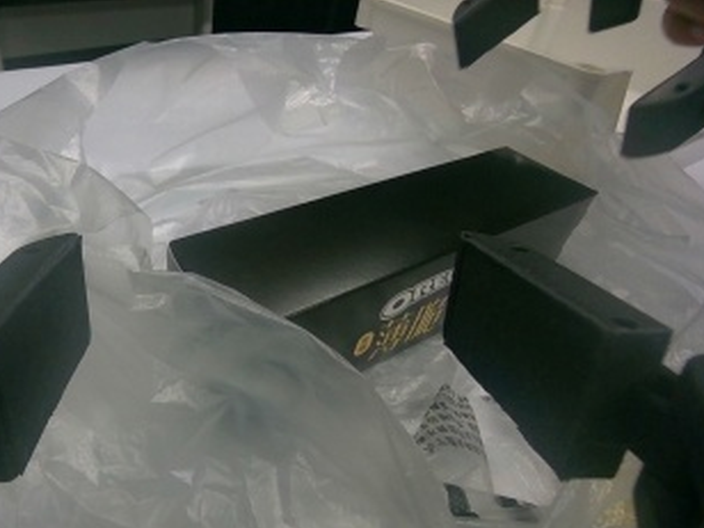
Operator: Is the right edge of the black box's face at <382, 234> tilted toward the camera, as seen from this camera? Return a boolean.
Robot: false
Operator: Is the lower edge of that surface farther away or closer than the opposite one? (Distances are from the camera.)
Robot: closer
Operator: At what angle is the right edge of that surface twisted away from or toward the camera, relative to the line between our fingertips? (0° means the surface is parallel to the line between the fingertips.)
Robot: 5 degrees away from the camera
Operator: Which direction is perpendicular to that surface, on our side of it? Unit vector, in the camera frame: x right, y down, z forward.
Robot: (0.24, -0.74, -0.62)
